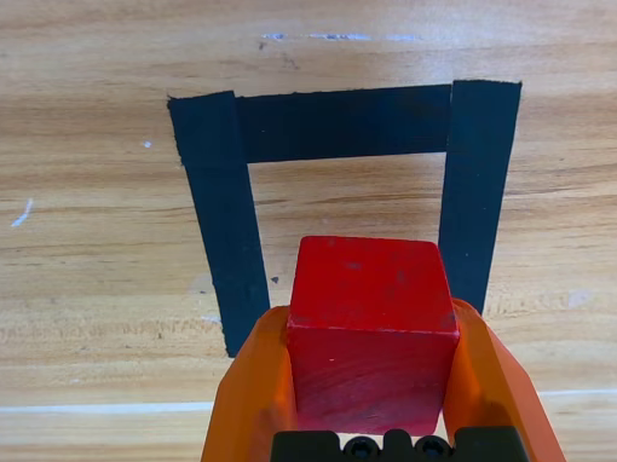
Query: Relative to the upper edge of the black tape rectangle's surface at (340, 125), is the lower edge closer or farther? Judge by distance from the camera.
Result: farther
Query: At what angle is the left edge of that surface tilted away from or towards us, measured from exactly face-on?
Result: 0 deg
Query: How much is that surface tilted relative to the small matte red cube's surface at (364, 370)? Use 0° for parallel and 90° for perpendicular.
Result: 2 deg
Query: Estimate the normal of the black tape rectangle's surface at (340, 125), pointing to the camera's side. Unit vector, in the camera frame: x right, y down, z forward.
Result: (-0.05, 0.47, -0.88)
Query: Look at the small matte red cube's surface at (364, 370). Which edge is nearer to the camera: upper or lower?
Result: upper
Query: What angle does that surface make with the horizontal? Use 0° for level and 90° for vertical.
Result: 2 deg
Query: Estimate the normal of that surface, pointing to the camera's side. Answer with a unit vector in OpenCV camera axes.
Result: (-0.09, 0.46, -0.88)
